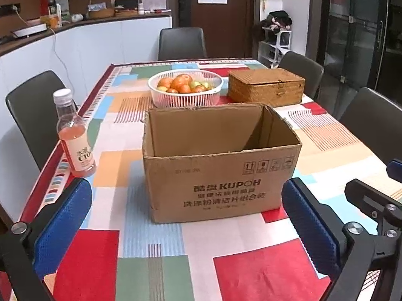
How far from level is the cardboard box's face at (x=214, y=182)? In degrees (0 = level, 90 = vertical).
89°
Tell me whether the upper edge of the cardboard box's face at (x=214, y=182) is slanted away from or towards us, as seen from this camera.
towards
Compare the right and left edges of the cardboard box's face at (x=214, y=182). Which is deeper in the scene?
right
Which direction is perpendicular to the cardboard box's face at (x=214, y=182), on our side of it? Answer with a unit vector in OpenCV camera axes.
[0.14, 0.61, -0.78]
